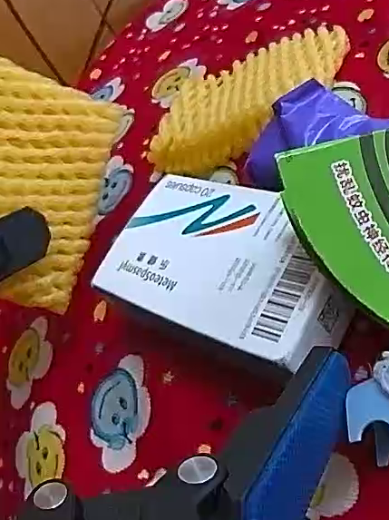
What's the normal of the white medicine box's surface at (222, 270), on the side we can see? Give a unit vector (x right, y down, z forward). (-0.54, -0.56, -0.63)
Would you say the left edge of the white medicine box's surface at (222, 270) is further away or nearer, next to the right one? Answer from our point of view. Further away.
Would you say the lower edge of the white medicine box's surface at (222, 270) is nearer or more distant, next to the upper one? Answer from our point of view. Nearer.
